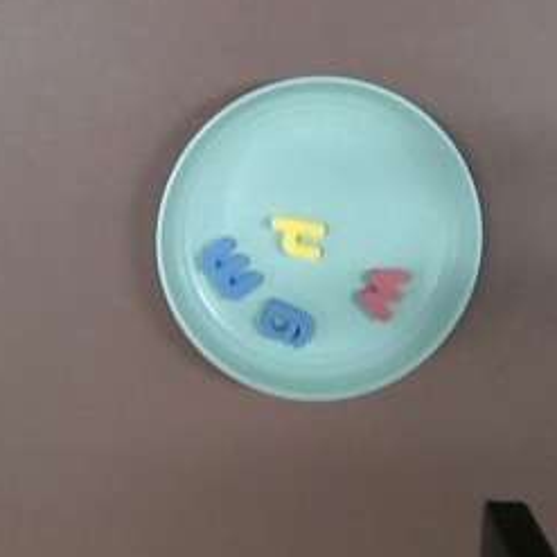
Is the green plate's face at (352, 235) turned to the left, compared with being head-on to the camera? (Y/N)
N
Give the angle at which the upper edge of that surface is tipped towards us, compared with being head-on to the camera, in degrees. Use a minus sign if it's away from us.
9
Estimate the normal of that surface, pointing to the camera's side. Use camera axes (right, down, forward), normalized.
[0.09, 0.20, -0.98]
